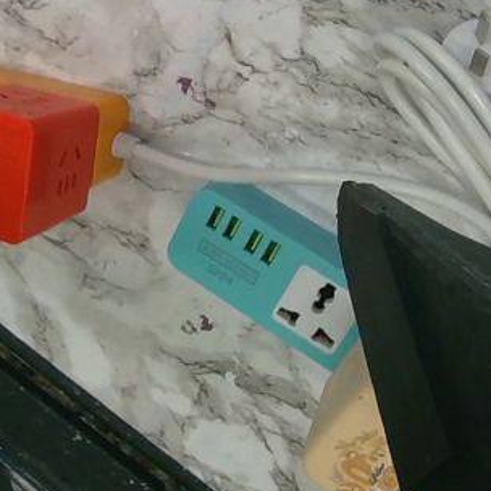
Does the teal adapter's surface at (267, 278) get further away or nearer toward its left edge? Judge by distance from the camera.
further away

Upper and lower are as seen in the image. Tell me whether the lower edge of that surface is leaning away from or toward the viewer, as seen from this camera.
away

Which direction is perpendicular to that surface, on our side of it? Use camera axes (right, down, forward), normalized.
(-0.29, 0.33, -0.90)

